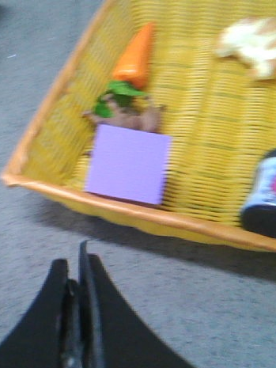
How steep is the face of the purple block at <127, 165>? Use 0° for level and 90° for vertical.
25°
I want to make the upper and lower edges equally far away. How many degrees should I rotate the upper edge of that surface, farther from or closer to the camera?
turn it 19° closer to the camera
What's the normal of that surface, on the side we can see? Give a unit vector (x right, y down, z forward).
(0.15, -0.27, -0.95)
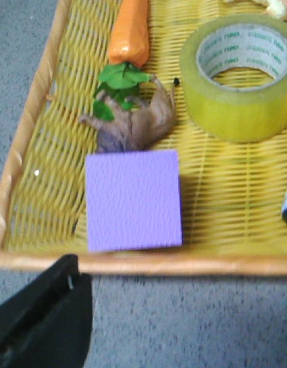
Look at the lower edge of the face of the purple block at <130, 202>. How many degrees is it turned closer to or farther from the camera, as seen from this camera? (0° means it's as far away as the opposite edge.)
4° closer
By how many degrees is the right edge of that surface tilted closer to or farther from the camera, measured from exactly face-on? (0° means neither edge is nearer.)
6° closer
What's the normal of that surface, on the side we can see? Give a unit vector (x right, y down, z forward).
(-0.07, -0.11, -0.99)
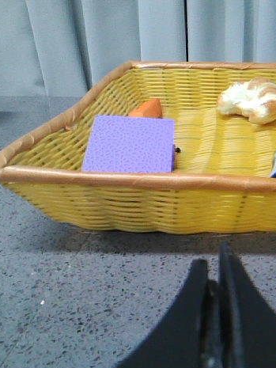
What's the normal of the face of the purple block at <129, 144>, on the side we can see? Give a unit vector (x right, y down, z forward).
(-0.03, -0.65, -0.76)
